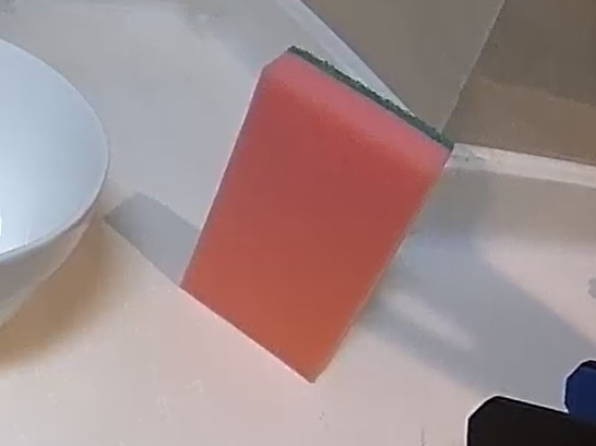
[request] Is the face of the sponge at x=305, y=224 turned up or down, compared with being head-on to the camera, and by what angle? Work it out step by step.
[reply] Normal (right, down, forward): x=-0.38, y=0.44, z=-0.82
Result: 28° down
